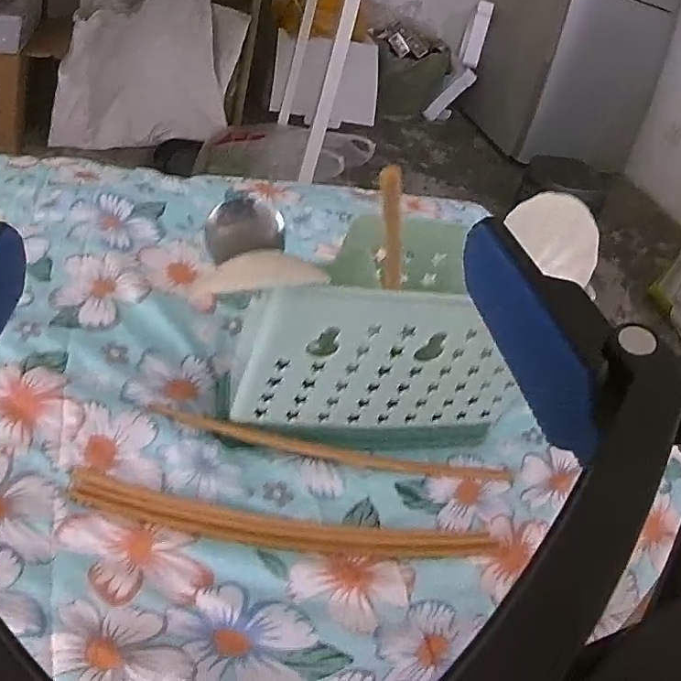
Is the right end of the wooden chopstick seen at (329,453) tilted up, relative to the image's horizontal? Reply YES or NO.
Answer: NO
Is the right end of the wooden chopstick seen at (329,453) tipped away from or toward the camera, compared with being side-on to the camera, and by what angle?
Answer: 19 degrees away
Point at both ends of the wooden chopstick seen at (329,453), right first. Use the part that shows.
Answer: (513,475) and (150,406)
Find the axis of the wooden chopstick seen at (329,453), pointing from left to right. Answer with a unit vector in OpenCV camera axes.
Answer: [0.93, 0.25, 0.26]
